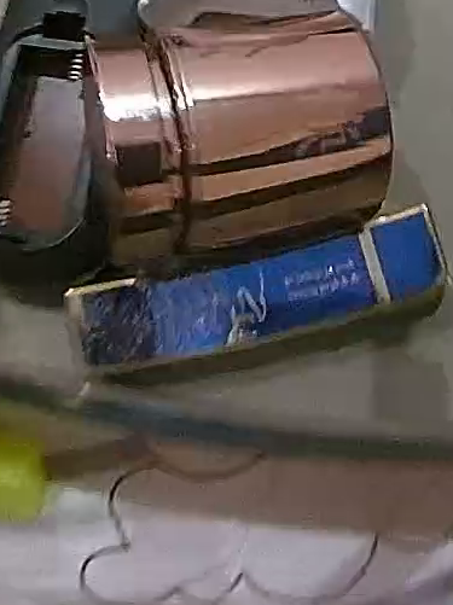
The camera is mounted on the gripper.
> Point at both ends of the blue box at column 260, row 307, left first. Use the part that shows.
column 73, row 343 and column 443, row 253
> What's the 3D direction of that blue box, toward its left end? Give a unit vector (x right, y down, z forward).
[-0.97, 0.23, 0.03]
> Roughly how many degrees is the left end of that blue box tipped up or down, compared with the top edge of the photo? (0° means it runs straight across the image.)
14° down
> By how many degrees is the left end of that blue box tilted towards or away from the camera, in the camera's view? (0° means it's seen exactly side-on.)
0°
